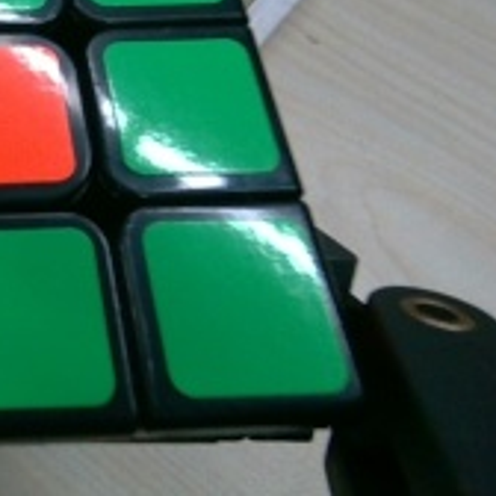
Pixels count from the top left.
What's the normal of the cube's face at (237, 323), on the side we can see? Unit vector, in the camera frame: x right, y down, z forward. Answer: [0.42, -0.29, -0.86]
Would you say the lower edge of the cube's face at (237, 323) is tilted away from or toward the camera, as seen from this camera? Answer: toward the camera
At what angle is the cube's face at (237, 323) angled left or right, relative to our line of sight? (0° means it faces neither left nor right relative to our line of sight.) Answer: right by 25°
